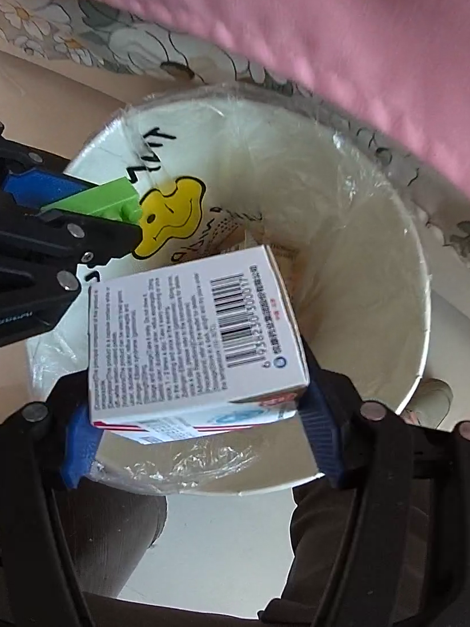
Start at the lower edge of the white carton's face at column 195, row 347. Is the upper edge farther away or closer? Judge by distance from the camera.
Farther away.
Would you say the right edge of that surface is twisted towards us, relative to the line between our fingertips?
Yes.
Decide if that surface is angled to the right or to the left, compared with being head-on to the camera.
To the left.
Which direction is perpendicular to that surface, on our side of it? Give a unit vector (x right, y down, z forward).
x=-0.08, y=-0.44, z=-0.89
